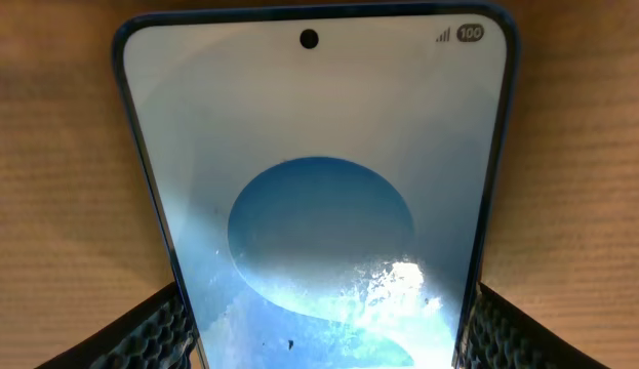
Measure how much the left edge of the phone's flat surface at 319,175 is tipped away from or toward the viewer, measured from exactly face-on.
3° away from the viewer
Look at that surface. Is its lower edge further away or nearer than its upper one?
further away
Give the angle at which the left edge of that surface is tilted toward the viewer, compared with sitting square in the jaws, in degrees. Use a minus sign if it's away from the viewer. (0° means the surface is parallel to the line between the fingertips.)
-1
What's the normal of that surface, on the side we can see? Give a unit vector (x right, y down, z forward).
(-0.05, 0.40, -0.92)
